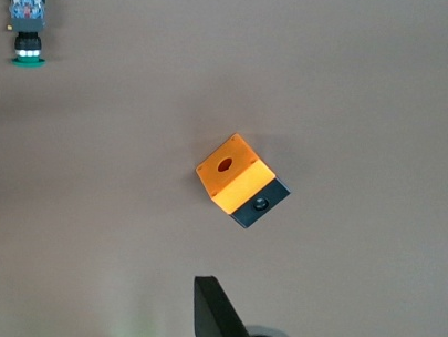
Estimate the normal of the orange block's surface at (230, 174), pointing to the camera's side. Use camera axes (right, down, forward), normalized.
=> [-0.60, -0.58, -0.55]
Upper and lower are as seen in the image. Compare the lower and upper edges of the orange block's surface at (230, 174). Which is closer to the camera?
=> Lower.
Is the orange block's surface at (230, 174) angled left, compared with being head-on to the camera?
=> Yes.
